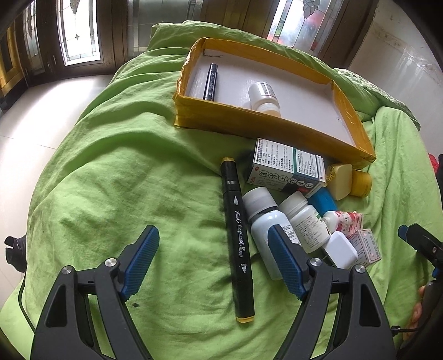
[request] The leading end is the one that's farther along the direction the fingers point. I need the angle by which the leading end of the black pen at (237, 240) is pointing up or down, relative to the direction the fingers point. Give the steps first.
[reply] Ends: upper (227, 157); lower (244, 322)
Axis, lower to upper (right, down, forward): [-0.09, -0.88, 0.47]
Fingers: [-0.06, -0.25, 0.97]
Result: Up by 47°
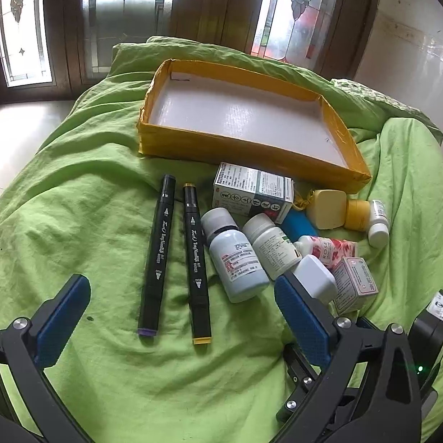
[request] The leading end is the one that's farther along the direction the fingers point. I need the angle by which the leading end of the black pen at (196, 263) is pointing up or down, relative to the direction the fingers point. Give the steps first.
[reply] Ends: upper (189, 183); lower (202, 344)
Axis, lower to upper (right, down, forward): [-0.14, -0.85, 0.51]
Fingers: [-0.18, -0.30, 0.94]
Result: Up by 40°
